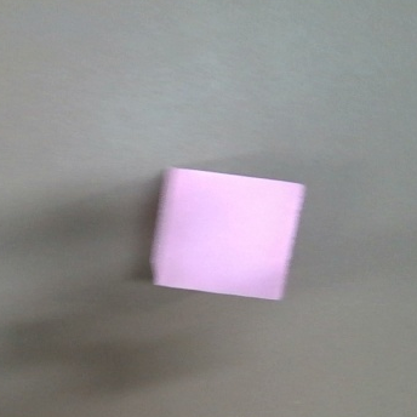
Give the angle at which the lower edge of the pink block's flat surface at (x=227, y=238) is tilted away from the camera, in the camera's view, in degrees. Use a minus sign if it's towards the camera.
8
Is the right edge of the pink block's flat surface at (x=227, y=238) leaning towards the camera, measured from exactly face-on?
No
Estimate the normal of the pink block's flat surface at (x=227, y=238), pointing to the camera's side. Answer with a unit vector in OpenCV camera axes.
x=0.16, y=0.07, z=-0.98
